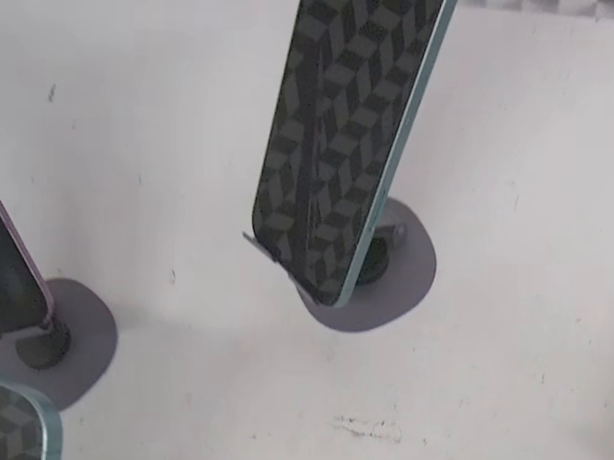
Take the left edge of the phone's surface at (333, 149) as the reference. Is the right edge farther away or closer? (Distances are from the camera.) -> Closer
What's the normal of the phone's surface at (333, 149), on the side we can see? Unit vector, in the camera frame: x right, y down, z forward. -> [-0.49, 0.19, -0.85]
